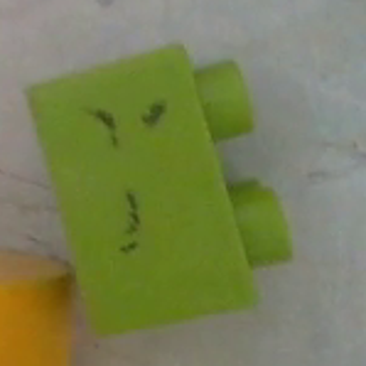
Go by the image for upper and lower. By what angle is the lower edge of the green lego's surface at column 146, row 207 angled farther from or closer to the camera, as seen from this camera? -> Farther from the camera by 5°.
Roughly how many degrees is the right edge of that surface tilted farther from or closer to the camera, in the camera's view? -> 0°.
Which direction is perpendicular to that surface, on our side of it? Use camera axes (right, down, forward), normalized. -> x=0.03, y=0.07, z=-1.00
